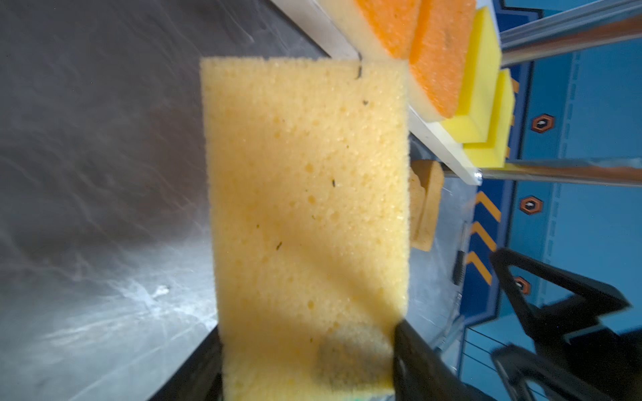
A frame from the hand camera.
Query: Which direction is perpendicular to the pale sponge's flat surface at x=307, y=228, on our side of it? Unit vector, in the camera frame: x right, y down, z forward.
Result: [0.13, 0.09, -0.99]
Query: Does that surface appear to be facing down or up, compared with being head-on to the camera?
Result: Down.
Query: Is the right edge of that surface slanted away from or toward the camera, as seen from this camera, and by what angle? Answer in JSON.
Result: {"direction": "away", "degrees": 4}
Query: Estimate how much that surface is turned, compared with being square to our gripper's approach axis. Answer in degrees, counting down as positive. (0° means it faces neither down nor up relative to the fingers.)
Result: -22
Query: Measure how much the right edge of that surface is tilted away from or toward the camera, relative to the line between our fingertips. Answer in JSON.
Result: {"direction": "away", "degrees": 5}
